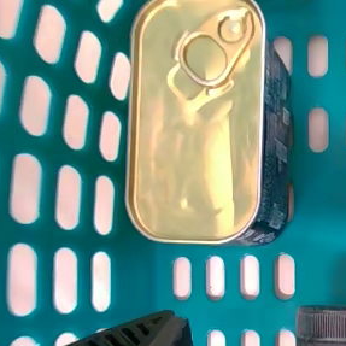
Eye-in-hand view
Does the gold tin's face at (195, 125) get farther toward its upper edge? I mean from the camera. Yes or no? Yes
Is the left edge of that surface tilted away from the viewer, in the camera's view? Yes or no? Yes
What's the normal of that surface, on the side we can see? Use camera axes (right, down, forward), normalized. (-0.46, -0.23, -0.86)
